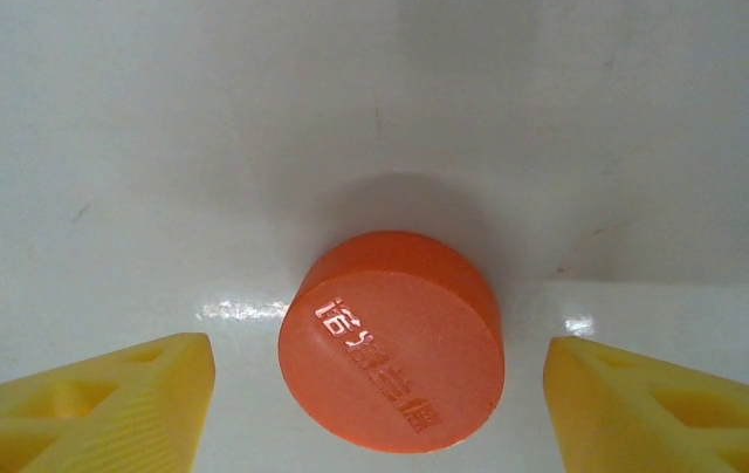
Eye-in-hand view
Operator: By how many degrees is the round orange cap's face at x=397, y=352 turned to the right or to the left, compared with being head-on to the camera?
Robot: 8 degrees to the left
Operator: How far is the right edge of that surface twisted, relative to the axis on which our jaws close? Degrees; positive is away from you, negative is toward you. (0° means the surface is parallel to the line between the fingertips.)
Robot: -8
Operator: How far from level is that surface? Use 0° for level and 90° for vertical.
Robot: 1 degree
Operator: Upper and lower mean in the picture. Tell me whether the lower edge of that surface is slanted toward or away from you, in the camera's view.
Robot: away from me
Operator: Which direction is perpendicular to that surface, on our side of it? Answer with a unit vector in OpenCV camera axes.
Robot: (-0.15, 0.42, -0.90)
